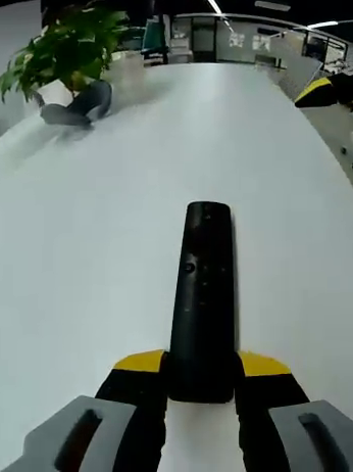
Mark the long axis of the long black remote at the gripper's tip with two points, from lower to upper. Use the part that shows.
<197, 402> and <210, 203>
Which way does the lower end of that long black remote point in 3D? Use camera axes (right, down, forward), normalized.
[-0.13, 0.79, -0.60]
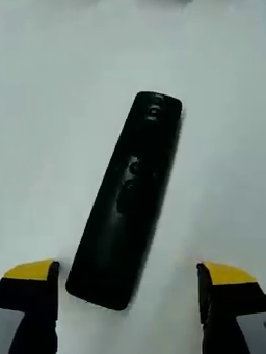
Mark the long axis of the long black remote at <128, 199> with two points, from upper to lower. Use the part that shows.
<161, 94> and <94, 303>
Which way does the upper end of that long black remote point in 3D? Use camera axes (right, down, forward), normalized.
[0.29, -0.90, 0.33]
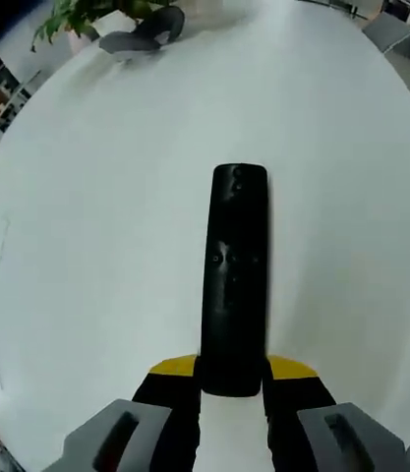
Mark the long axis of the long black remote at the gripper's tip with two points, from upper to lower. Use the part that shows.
<243, 164> and <229, 396>
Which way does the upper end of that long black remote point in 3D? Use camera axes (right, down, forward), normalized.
[0.09, -0.95, 0.28]
